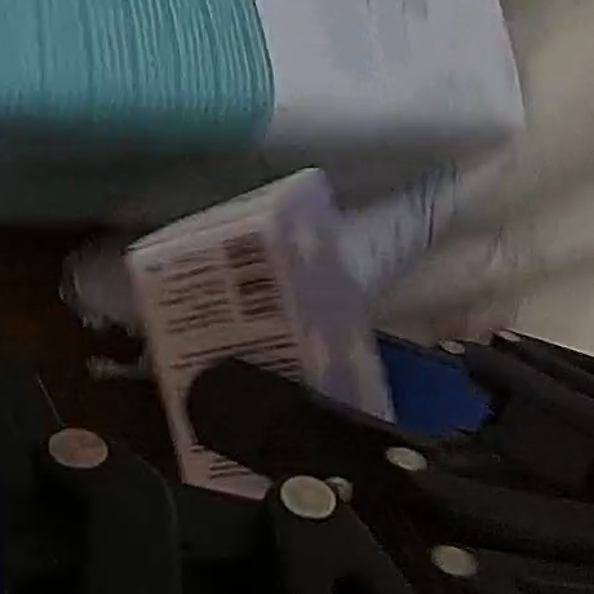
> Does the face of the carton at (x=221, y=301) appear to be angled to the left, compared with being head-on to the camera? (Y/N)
Y
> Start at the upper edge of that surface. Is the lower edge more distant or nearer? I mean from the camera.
More distant.
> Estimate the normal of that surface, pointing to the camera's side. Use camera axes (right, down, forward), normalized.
x=-0.29, y=0.22, z=-0.93
